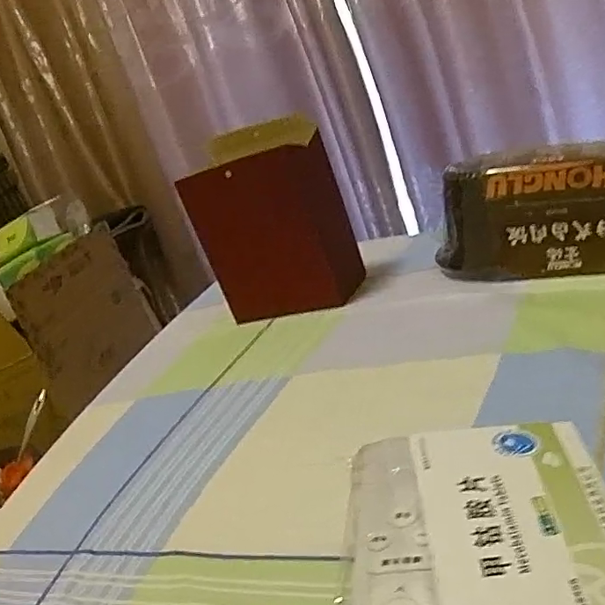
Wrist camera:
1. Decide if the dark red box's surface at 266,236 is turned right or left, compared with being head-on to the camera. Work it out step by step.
Normal (right, down, forward): (-0.29, 0.44, -0.85)
Result: Left.
